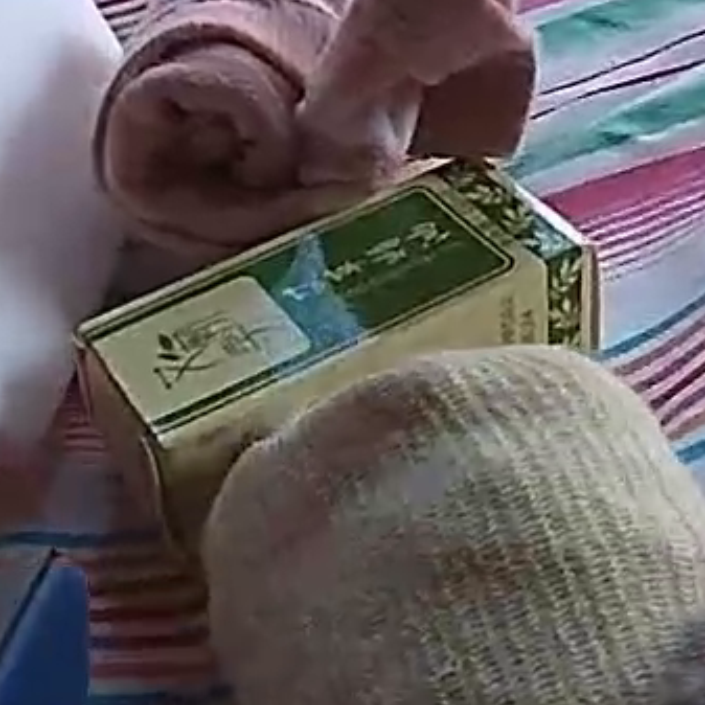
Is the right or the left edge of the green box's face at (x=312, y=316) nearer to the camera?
Right.
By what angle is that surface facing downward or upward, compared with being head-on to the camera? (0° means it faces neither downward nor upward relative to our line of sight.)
47° up.
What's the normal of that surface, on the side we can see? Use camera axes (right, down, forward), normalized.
x=-0.10, y=-0.70, z=-0.70
